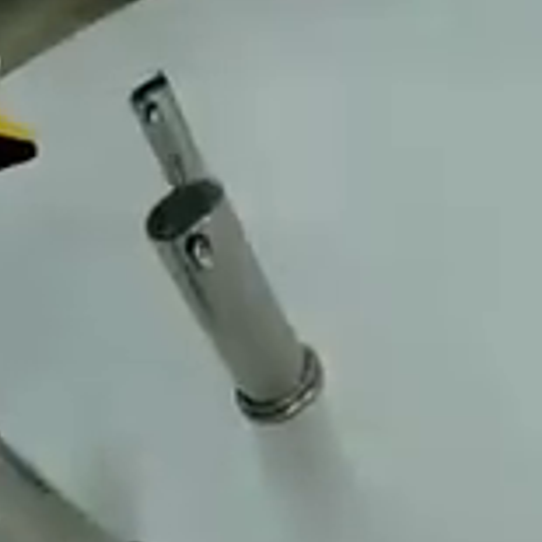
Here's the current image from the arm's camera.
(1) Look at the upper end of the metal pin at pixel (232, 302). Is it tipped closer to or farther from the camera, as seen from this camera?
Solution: closer to the camera
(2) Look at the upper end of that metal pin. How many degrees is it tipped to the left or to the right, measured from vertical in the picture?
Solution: 29° to the left
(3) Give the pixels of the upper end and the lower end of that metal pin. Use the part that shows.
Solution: (174, 192) and (296, 411)
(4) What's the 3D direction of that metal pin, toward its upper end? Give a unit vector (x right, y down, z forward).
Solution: [-0.36, -0.71, -0.60]
